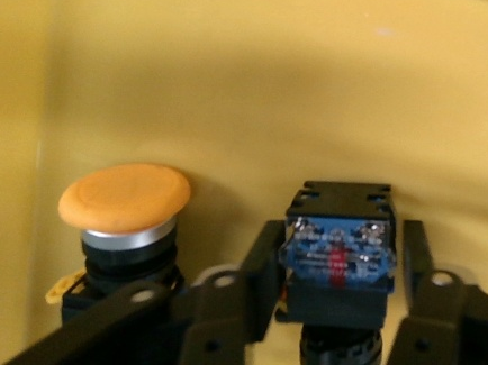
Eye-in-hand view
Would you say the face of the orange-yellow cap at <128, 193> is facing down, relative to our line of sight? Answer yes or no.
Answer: no
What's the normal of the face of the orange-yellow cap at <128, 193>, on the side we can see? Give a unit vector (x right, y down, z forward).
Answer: [0.02, -0.84, -0.54]
